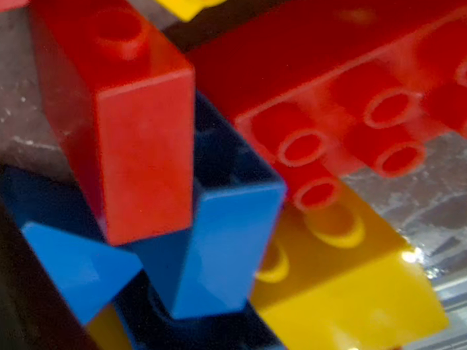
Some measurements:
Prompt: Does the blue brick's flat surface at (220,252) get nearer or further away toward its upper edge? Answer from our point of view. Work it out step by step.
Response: Normal (right, down, forward): x=0.51, y=0.71, z=-0.49
Result: Nearer.

